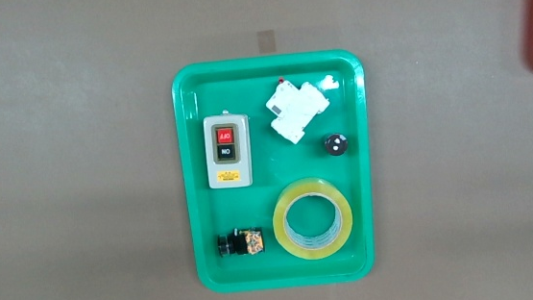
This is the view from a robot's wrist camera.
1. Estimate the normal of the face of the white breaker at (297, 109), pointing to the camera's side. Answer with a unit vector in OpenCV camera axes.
(-0.02, 0.06, -1.00)
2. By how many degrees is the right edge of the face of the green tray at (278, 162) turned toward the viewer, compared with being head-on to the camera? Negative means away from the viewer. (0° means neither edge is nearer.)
0
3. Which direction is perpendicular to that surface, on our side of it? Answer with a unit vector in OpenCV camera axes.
(-0.03, 0.08, -1.00)
